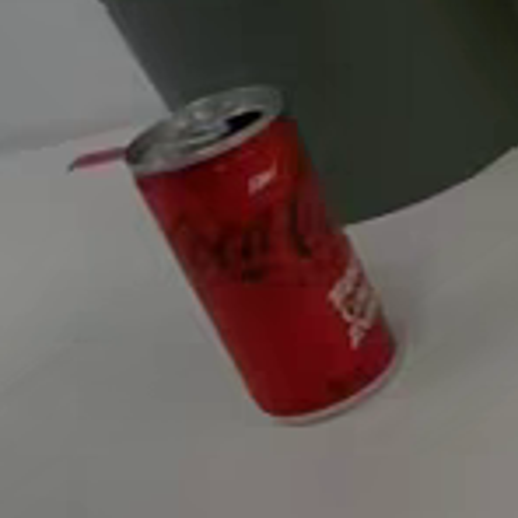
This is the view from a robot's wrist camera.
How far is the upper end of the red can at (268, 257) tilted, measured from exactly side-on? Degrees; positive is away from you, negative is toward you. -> -21
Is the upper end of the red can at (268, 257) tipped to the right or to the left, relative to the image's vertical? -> Left.
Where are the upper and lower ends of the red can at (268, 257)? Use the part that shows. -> (190, 104) and (343, 406)
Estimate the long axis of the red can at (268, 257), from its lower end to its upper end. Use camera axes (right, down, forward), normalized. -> x=-0.41, y=-0.84, z=-0.36
